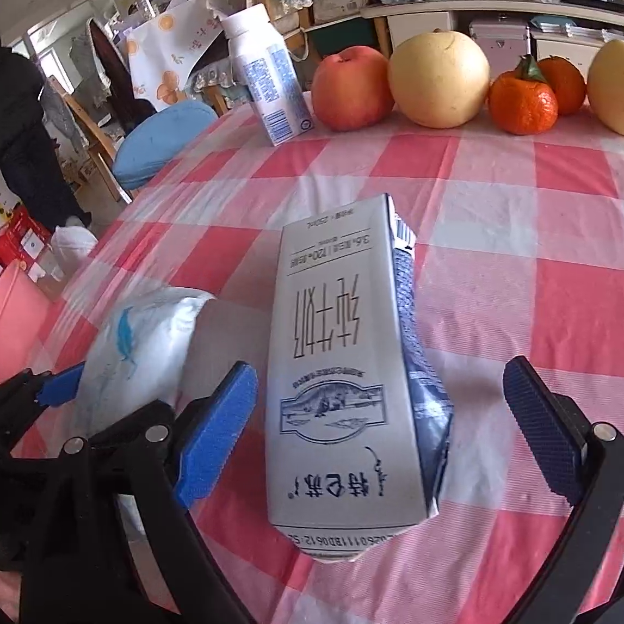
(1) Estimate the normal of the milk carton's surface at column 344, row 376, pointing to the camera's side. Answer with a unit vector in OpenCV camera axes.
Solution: (-0.47, -0.45, -0.76)
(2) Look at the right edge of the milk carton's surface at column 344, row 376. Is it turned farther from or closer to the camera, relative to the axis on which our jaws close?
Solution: Closer
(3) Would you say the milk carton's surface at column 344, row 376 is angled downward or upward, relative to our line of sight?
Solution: Up
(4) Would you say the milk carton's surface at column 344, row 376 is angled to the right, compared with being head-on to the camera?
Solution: No
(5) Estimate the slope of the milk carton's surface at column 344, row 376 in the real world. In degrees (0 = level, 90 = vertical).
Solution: 7°
